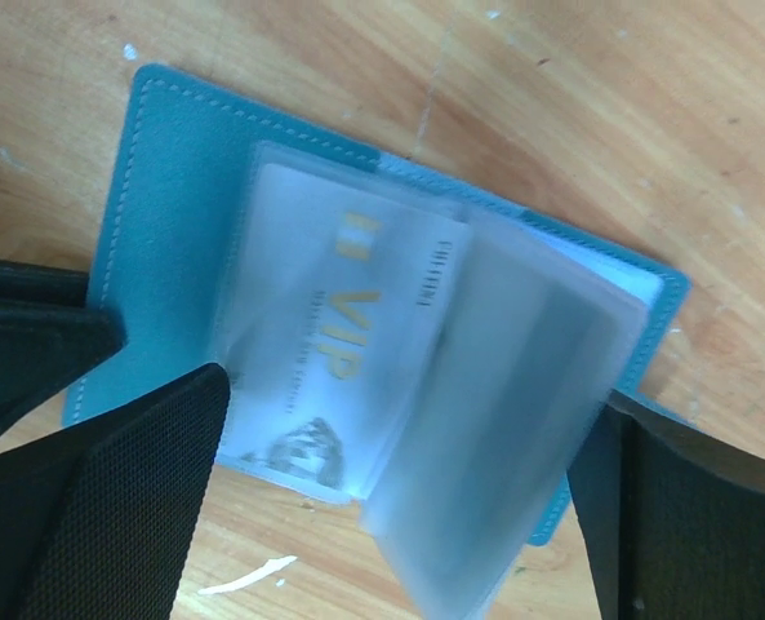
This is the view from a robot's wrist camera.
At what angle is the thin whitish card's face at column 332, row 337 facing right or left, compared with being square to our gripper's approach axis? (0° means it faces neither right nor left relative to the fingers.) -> 3° right
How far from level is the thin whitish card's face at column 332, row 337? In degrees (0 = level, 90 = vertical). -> 7°
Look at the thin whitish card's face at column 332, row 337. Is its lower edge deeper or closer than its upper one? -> deeper
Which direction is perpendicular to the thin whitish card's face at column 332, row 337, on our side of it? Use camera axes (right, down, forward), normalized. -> [-0.02, 0.30, -0.95]
